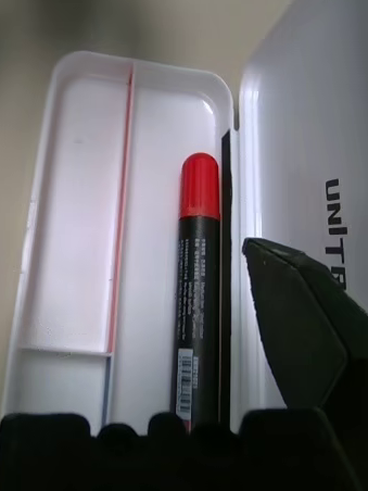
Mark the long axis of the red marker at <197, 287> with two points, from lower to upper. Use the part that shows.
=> <194, 430> and <199, 153>
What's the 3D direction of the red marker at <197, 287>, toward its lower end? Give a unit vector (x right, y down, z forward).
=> x=-0.03, y=0.96, z=-0.28
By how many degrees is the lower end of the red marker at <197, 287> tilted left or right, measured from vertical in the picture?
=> 1 degree left
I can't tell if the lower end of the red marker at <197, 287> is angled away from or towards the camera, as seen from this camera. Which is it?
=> Towards
